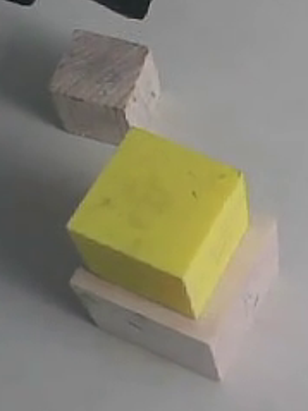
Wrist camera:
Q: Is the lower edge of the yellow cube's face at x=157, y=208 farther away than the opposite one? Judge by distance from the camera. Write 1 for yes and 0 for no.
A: 0
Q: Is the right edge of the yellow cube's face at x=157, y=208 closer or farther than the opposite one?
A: Closer
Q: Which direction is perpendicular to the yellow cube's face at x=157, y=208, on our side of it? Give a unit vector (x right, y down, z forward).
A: x=-0.14, y=-0.43, z=-0.89
